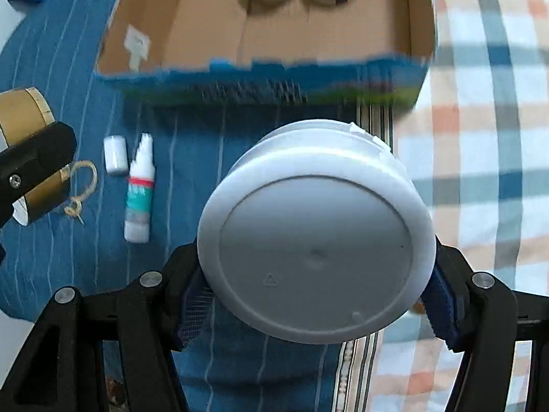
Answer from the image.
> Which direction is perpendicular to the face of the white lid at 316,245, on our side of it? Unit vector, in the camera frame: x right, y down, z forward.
x=-0.18, y=0.41, z=-0.89
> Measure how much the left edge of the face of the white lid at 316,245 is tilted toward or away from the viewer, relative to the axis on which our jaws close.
away from the viewer by 3 degrees
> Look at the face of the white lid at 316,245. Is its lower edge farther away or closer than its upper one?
farther away
